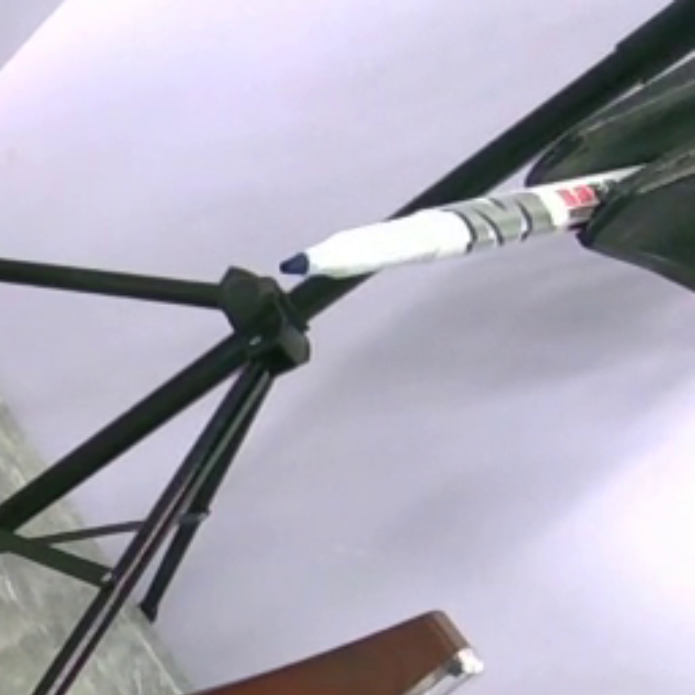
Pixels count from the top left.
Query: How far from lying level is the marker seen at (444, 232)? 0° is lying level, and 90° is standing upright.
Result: 38 degrees
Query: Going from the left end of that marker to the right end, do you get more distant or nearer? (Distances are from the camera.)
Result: more distant
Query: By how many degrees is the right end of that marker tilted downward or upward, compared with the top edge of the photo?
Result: up by 12 degrees
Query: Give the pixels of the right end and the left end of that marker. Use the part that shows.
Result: (636, 189) and (280, 267)
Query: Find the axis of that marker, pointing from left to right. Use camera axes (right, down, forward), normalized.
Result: x=0.73, y=-0.15, z=0.67
